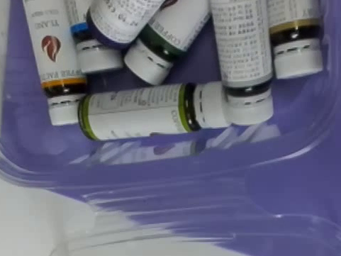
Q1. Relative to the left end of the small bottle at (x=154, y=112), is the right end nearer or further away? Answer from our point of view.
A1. Nearer

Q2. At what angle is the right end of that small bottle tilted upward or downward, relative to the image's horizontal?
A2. Up by 6°

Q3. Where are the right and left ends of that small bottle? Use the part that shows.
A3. (x=228, y=104) and (x=78, y=120)

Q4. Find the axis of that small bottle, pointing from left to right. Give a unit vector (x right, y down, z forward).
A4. (0.92, -0.10, -0.38)

